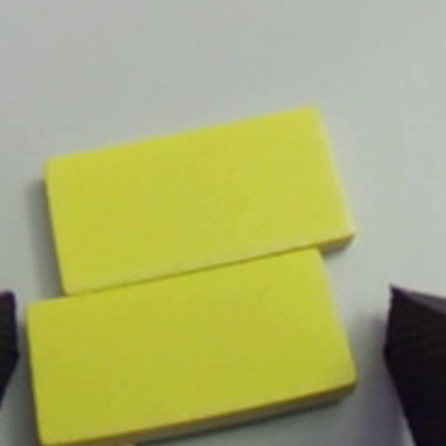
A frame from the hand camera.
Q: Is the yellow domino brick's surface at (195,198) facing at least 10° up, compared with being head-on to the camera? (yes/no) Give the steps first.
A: Normal (right, down, forward): x=0.01, y=-0.30, z=-0.96
Result: Yes
